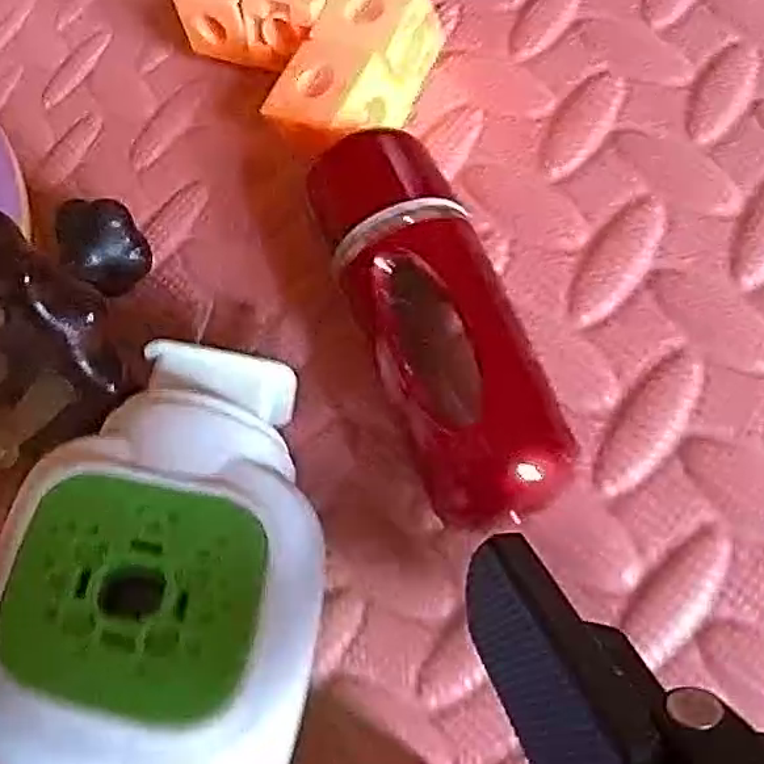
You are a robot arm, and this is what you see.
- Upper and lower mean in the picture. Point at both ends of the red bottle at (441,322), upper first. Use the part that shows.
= (350,134) and (523,514)
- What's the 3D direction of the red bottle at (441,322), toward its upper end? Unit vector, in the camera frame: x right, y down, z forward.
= [-0.37, -0.88, 0.29]
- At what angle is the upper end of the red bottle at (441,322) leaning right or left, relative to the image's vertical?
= left by 24°
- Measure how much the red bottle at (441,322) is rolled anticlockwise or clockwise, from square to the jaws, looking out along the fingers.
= anticlockwise by 22°
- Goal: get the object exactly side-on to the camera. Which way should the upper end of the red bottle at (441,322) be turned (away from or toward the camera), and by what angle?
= turn it toward the camera by 20°
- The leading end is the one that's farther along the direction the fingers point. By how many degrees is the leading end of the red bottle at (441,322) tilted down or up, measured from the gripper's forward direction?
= up by 49°
